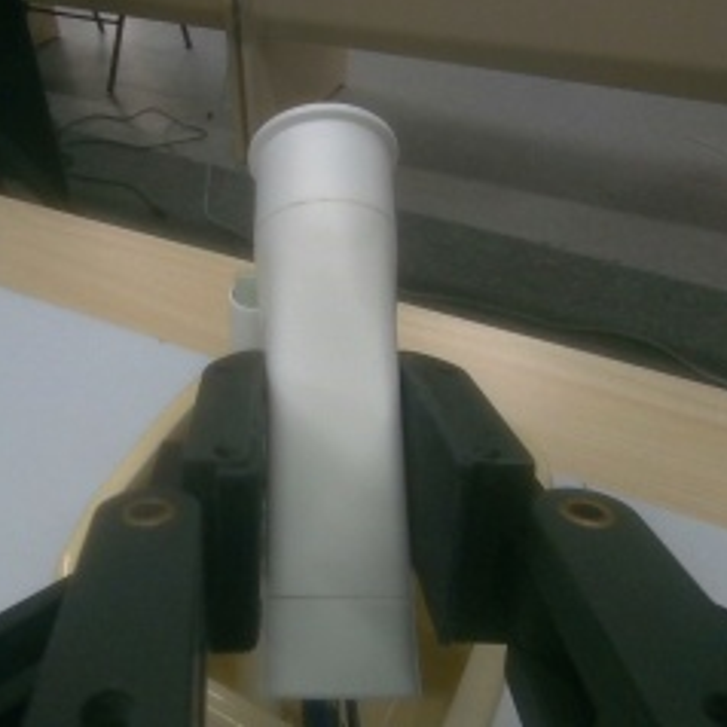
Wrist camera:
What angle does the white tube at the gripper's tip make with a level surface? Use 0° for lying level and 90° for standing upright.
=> 24°
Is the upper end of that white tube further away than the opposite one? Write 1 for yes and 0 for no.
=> 1
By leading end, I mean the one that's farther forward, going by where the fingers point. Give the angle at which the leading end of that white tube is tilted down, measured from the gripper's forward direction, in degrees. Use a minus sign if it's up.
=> -51
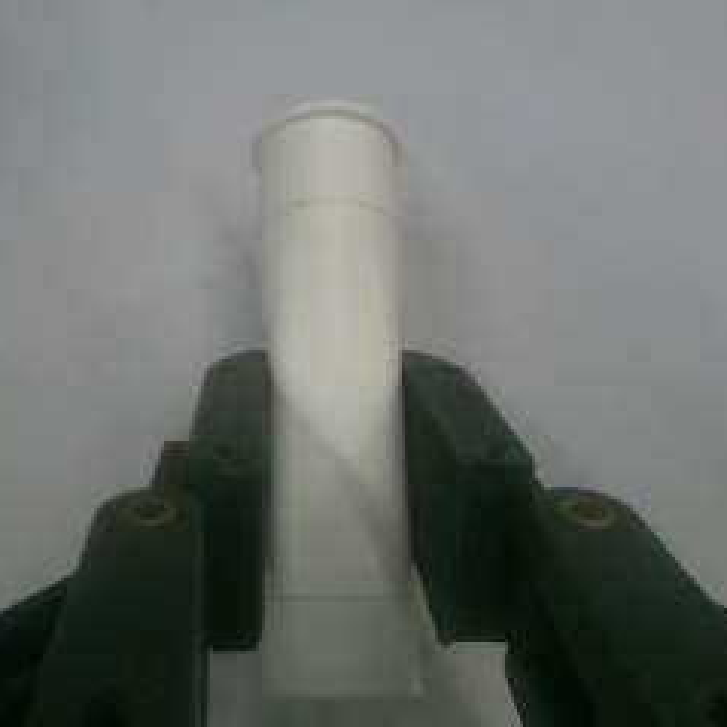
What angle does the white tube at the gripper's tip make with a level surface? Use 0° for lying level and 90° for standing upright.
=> 11°
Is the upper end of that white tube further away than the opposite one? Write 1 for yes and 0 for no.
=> 1
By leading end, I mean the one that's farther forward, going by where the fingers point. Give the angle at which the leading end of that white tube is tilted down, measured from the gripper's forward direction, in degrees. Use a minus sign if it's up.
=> -58
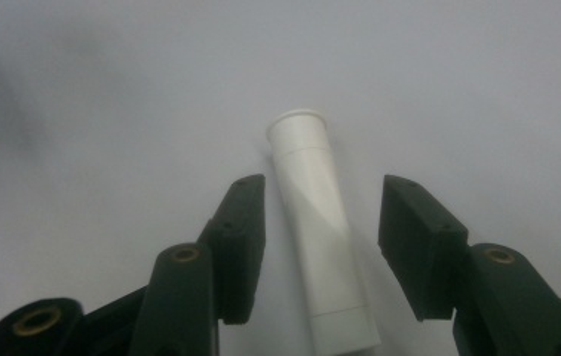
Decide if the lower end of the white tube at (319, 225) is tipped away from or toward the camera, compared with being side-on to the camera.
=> Toward the camera
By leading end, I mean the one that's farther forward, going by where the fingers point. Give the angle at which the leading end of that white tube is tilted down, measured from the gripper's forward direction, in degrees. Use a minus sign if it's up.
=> -44
